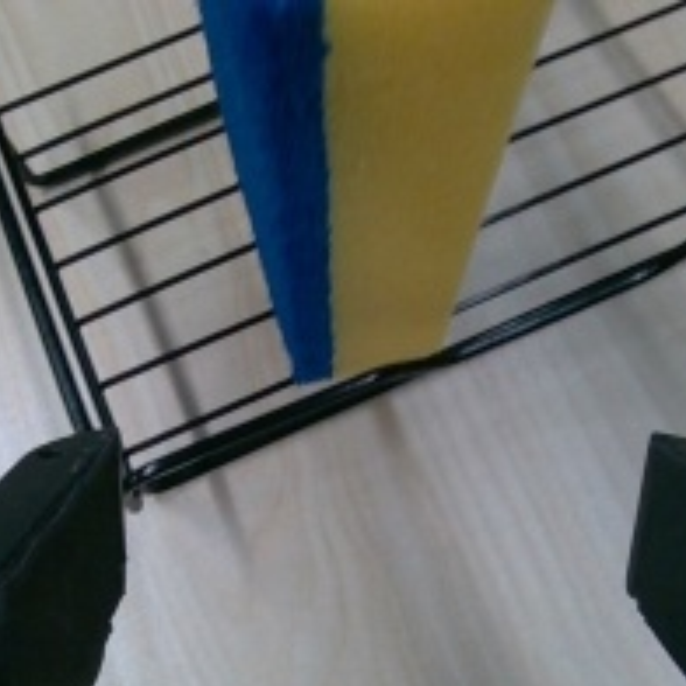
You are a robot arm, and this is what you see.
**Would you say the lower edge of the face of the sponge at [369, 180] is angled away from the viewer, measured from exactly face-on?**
yes

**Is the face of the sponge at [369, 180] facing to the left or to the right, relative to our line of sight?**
right

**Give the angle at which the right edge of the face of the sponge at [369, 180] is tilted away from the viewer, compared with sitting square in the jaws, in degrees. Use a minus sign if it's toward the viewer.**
15

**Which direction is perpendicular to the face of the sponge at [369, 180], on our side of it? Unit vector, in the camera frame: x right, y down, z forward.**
(0.28, 0.88, -0.39)

